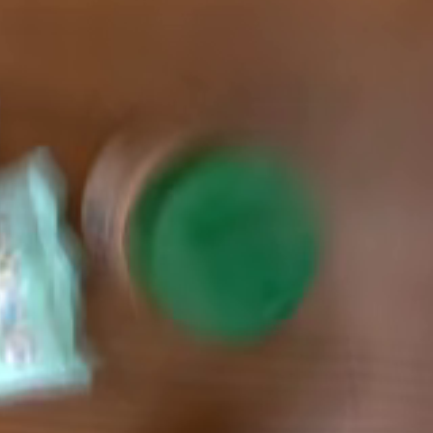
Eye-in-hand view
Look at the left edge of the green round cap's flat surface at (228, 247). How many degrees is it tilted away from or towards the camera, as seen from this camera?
25° towards
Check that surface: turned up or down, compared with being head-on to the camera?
Down
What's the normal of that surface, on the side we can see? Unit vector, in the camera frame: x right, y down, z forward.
x=0.40, y=0.18, z=-0.90
